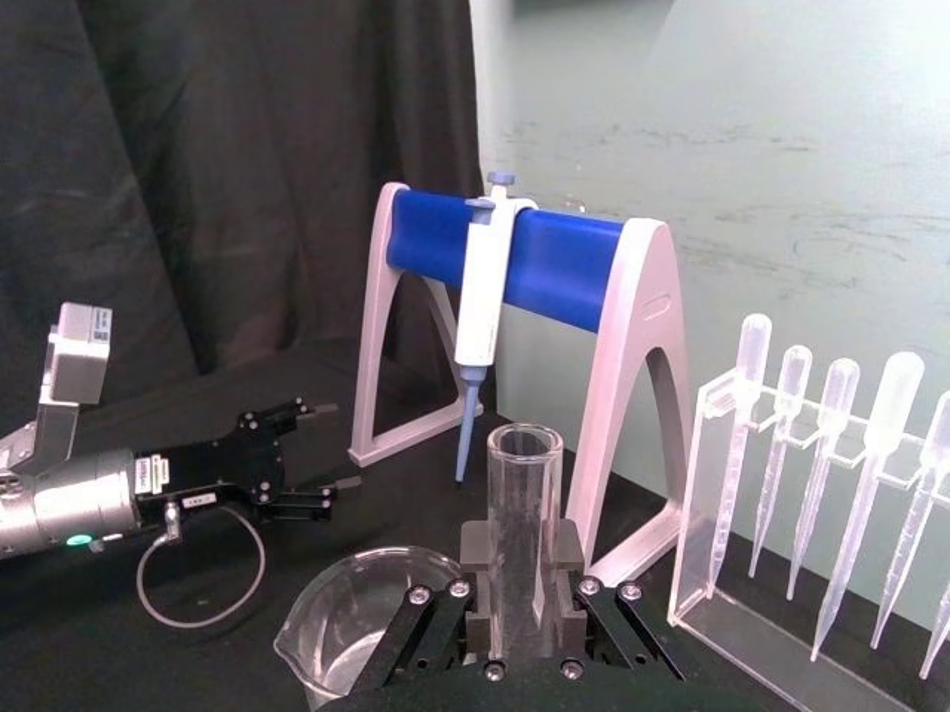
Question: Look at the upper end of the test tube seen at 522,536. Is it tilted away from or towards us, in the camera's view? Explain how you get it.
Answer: Ends: upper 522,424; lower 522,659
Axis, lower to upper (right, down, forward): (-0.02, -0.97, -0.24)
Result: Towards us.

